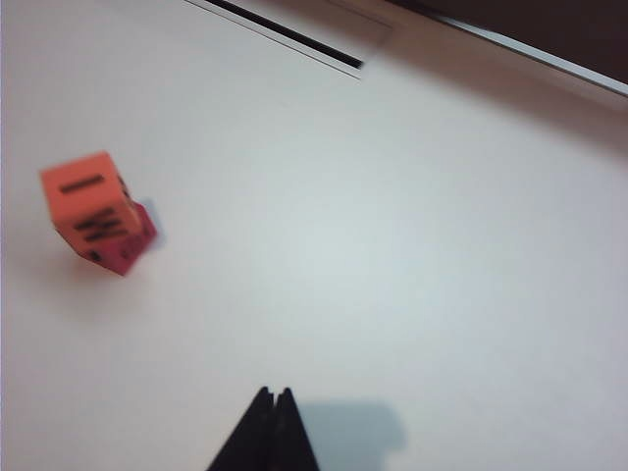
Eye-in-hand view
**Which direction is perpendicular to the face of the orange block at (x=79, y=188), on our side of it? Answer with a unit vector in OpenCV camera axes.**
(0.03, -0.46, -0.89)

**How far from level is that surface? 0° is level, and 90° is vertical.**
1 deg

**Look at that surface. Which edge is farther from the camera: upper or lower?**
Upper

